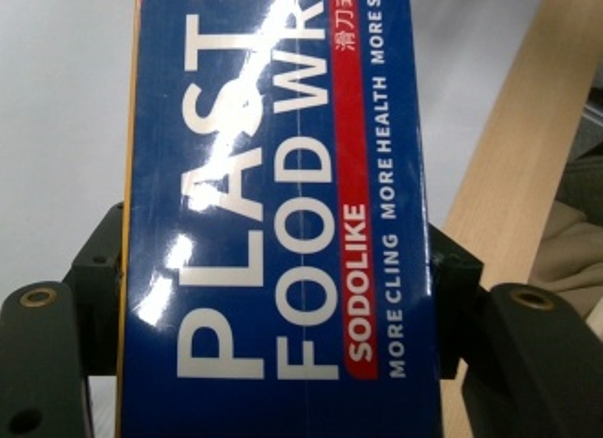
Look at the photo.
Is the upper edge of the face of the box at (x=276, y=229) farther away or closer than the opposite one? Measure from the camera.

farther away

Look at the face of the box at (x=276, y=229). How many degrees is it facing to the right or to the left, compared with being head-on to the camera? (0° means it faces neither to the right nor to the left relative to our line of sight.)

6 deg to the right

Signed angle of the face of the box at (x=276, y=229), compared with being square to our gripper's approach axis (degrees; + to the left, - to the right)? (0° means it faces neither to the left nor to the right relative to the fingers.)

4

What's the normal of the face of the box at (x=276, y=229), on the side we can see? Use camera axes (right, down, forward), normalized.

(0.15, -0.21, -0.97)

